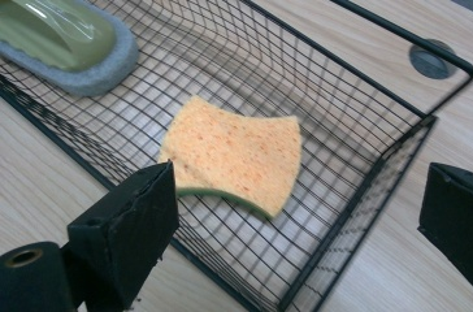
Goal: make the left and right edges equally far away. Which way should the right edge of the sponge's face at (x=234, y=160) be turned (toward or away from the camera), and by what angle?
turn it 5° away from the camera
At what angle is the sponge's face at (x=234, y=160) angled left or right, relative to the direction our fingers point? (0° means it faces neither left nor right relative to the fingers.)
3° right
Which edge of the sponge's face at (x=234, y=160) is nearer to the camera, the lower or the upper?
lower
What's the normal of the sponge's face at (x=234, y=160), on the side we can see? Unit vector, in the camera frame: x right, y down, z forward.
x=-0.08, y=-0.36, z=-0.93
